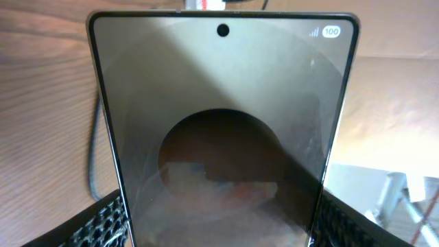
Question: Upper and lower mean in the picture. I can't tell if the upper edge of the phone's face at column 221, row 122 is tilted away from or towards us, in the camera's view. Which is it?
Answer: Towards us.

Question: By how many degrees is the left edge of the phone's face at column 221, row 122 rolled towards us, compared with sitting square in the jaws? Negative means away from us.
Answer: 1

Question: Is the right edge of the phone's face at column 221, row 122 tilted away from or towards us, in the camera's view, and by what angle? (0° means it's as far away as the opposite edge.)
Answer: Away from us by 1°.

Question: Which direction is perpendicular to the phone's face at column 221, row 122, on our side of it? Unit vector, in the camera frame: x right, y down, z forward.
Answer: [0.00, 0.36, -0.93]

